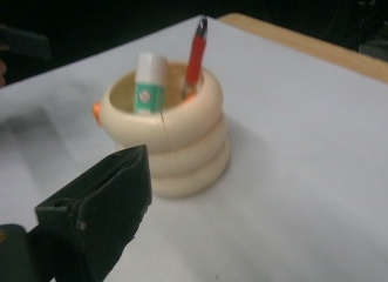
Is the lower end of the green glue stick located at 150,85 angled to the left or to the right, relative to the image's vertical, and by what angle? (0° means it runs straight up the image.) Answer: 7 degrees left
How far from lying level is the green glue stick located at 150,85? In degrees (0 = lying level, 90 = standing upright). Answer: 45 degrees
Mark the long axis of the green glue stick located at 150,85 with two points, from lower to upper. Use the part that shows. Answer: 146,115 and 153,54
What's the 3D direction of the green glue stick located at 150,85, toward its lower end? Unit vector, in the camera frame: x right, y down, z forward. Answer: (-0.11, 0.99, 0.05)
